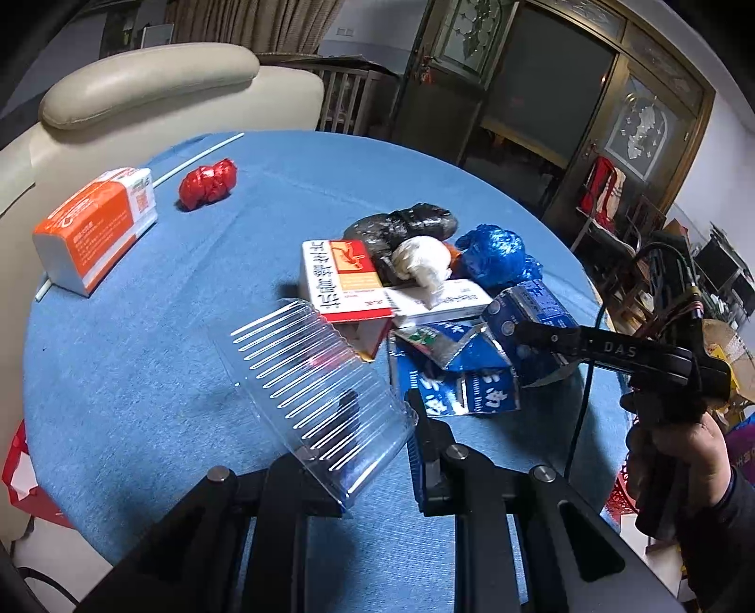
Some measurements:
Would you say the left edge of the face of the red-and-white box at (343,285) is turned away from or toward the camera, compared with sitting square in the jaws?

Toward the camera.

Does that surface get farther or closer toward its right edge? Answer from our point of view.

Farther.

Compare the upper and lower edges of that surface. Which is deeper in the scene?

The upper edge.

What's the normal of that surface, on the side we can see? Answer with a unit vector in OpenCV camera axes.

x=0.21, y=-0.68, z=-0.70

